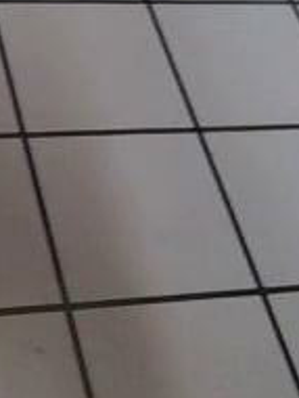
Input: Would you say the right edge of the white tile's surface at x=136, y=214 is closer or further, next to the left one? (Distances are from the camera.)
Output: further
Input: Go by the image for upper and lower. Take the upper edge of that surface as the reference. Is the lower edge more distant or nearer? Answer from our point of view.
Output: nearer
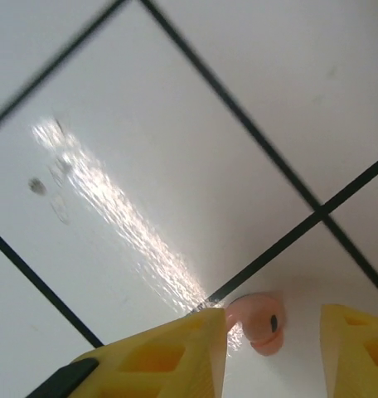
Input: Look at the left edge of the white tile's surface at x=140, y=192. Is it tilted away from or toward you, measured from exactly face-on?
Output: away from me
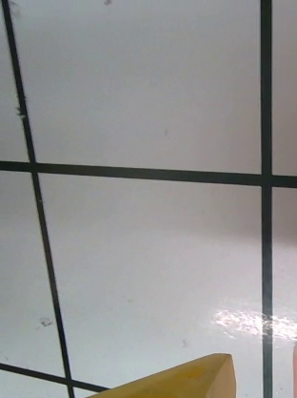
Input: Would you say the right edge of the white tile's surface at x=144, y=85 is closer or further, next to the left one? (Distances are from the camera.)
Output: closer
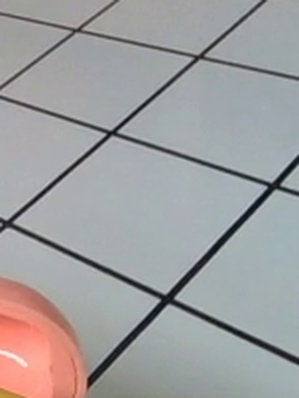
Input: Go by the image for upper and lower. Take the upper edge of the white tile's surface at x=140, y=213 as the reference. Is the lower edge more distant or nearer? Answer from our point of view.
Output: nearer
